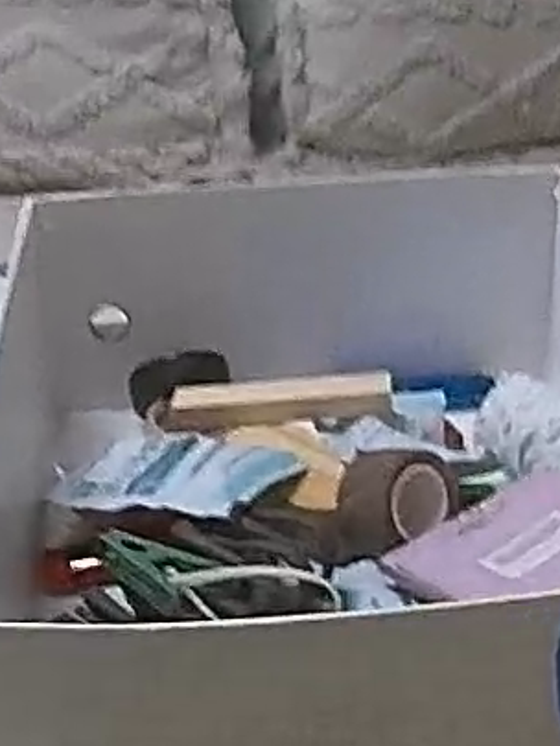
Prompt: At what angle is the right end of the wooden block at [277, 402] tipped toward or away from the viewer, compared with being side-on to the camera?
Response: 6 deg toward the viewer

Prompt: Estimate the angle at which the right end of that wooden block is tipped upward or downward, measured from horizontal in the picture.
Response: 5 deg upward

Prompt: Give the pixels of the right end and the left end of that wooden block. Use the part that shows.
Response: [392, 393] and [162, 411]

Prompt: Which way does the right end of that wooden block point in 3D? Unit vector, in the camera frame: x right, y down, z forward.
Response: x=0.99, y=-0.08, z=-0.10

